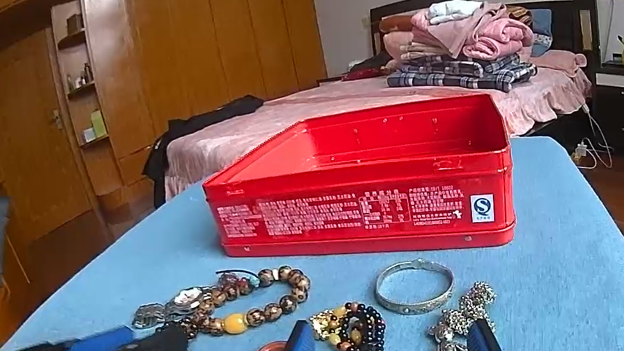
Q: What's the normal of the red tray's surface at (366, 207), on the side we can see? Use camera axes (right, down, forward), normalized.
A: (-0.37, 0.34, -0.86)
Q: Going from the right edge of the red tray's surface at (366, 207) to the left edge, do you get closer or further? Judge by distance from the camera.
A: Further.
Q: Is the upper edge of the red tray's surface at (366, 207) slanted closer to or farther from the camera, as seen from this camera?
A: Closer.
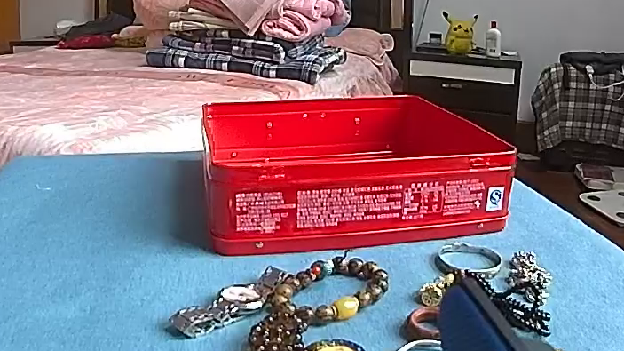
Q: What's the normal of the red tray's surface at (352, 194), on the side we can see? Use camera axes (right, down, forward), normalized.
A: (0.22, 0.31, -0.93)
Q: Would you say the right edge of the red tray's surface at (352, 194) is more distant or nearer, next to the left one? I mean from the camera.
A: More distant.
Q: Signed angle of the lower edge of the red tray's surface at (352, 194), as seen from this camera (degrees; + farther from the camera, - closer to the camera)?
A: 21
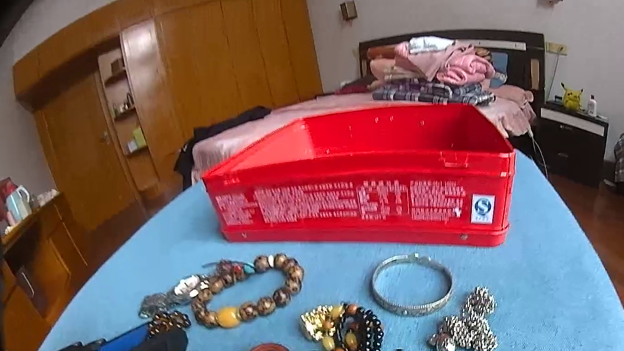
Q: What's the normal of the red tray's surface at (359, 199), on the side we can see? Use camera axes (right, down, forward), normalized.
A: (-0.37, 0.37, -0.85)
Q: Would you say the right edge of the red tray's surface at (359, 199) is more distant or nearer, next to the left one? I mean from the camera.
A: Nearer.
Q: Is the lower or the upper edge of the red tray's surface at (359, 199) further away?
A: Lower.
